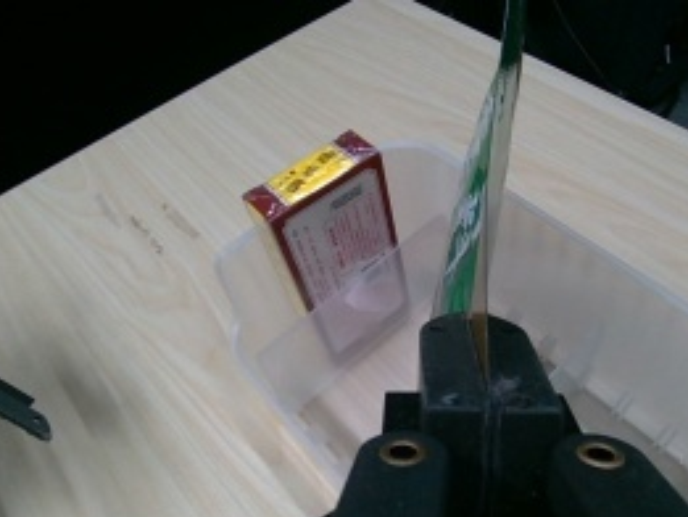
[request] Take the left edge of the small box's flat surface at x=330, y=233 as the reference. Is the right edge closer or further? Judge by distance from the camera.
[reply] Further
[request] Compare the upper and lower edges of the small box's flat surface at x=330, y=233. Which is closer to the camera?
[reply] Upper
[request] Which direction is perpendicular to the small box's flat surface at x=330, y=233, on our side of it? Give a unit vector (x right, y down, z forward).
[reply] (0.56, 0.56, -0.61)
